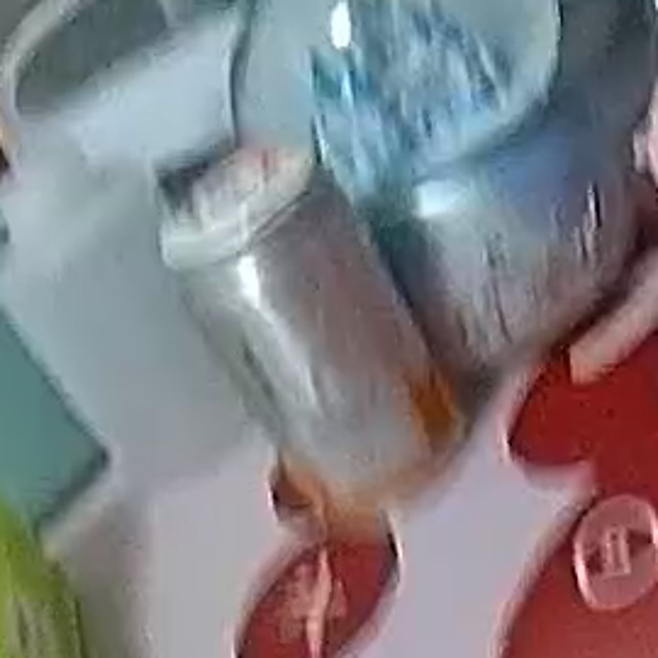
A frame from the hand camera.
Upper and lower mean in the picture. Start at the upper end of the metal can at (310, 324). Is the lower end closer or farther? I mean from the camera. Farther.
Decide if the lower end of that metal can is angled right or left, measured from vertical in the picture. Right.
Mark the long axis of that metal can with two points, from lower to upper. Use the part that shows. (408, 488) and (219, 160)
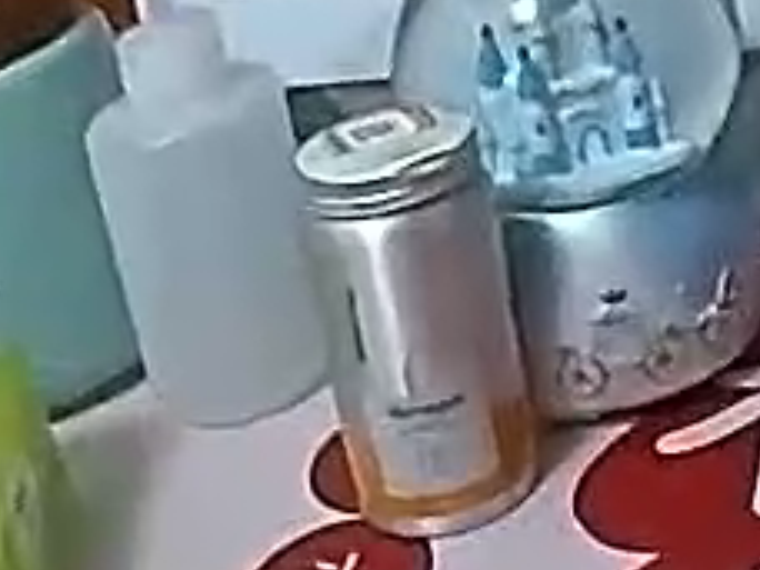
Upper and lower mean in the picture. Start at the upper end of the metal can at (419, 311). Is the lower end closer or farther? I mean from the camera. Farther.
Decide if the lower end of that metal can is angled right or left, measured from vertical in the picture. Right.
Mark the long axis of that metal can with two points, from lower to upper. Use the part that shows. (458, 517) and (385, 106)
